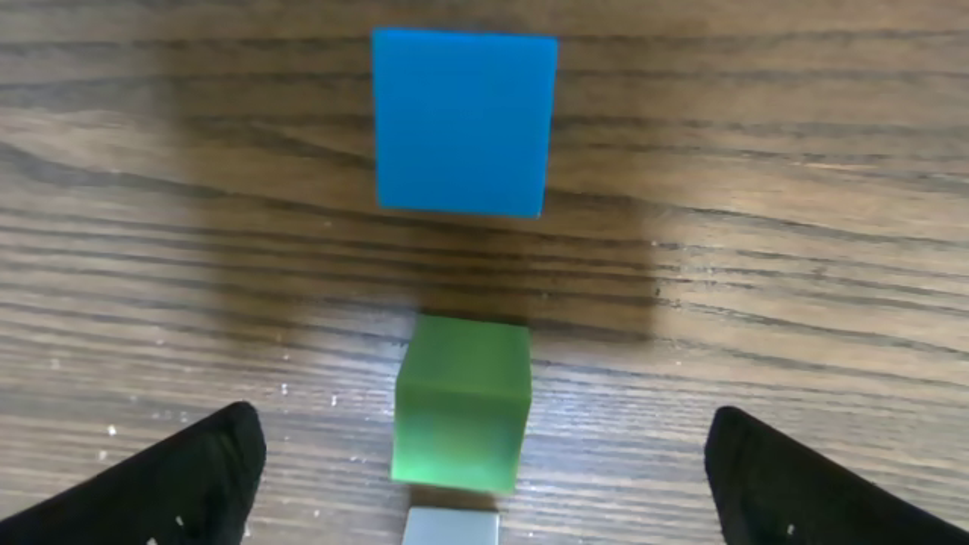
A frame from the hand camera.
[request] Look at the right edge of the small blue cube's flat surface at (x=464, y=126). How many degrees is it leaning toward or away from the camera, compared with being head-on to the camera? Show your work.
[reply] Normal (right, down, forward): [-0.05, 0.38, -0.92]
Result: 5° toward
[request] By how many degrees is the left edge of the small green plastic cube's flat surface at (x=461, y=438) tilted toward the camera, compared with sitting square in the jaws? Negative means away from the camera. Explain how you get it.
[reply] Normal (right, down, forward): [-0.05, 0.37, -0.93]
Line between the fingertips: [1.00, 0.02, 0.00]
Result: -2
